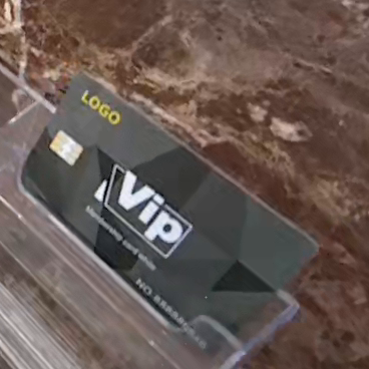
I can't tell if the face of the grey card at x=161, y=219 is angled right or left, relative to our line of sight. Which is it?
Left
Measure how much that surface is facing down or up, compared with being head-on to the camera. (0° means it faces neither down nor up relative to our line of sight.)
16 degrees down
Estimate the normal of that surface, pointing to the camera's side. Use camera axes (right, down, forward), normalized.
[-0.40, 0.22, -0.89]
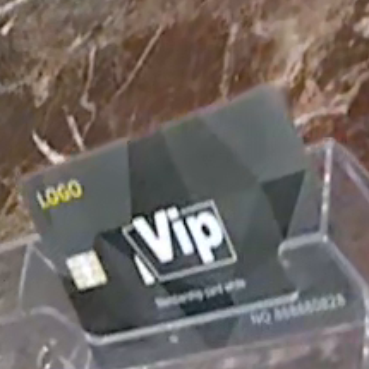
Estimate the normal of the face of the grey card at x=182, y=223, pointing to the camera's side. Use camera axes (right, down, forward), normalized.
[-0.53, 0.33, -0.78]
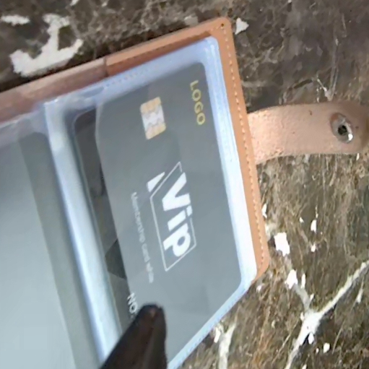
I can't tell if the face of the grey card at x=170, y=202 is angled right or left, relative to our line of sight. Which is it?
Right
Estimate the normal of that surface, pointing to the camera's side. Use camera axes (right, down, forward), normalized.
[0.70, 0.15, -0.70]
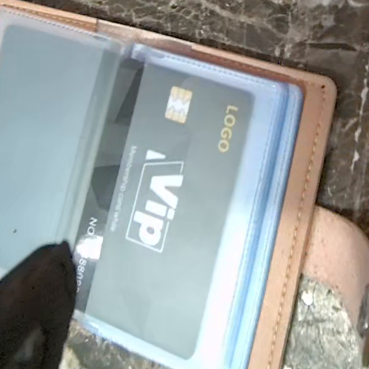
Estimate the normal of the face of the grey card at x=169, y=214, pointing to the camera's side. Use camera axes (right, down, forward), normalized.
[-0.45, 0.16, -0.88]
